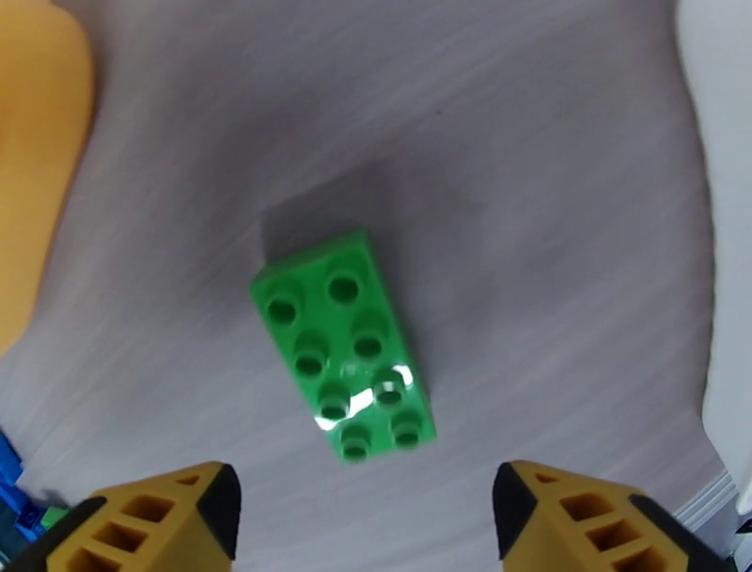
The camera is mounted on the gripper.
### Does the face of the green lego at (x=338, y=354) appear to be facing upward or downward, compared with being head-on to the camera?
downward

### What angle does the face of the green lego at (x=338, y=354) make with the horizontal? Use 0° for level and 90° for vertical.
3 degrees

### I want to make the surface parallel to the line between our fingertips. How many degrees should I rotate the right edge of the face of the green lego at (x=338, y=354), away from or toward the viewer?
turn it 1 degree toward the viewer

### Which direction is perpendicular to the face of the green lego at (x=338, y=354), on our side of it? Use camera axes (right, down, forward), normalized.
x=0.02, y=0.32, z=-0.95

